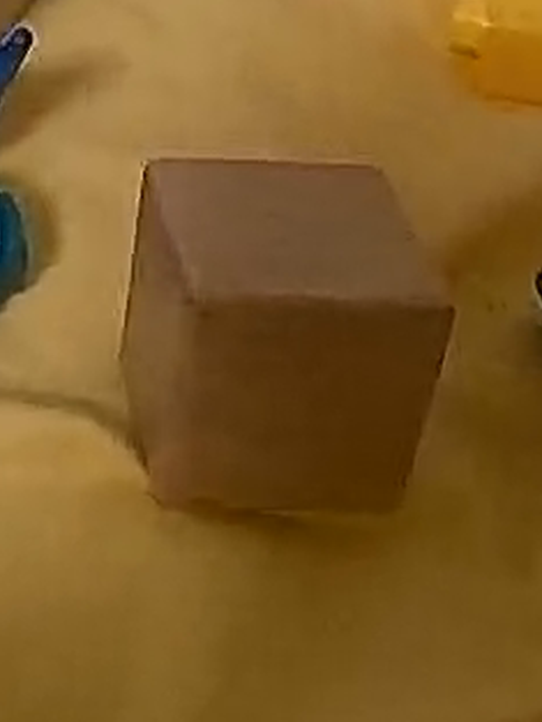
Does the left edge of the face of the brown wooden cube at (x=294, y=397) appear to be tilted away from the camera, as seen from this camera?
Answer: no
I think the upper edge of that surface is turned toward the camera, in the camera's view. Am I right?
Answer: yes
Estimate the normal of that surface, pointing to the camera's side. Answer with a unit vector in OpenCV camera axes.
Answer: [0.22, 0.58, -0.78]
